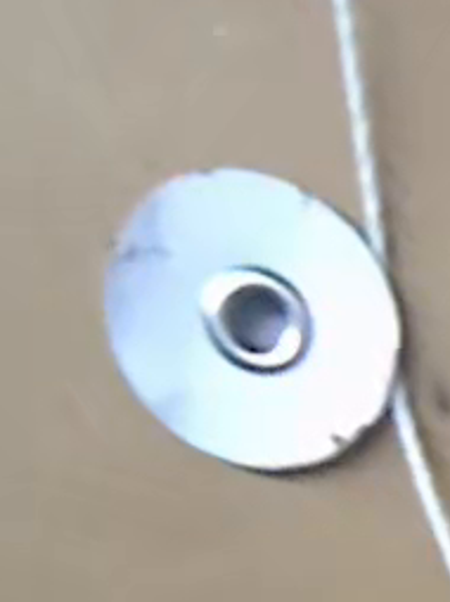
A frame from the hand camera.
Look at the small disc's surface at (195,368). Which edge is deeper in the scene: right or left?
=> left
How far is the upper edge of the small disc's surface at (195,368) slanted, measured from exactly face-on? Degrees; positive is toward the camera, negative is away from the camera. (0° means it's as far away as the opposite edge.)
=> -3
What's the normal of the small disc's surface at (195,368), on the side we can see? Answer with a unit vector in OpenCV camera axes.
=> [-0.30, -0.09, -0.95]
